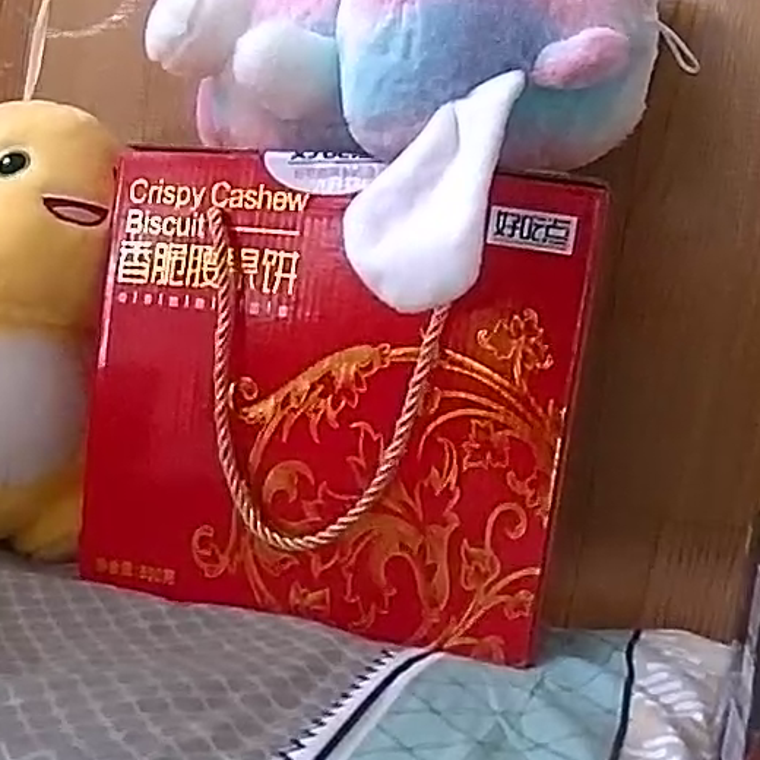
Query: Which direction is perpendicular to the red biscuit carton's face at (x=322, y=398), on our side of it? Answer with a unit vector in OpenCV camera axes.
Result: (-0.25, 0.03, -0.97)
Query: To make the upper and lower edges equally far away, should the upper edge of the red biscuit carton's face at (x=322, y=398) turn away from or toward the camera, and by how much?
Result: Turn it away from the camera by 3°
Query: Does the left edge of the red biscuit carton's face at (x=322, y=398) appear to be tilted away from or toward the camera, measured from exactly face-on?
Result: Away from the camera
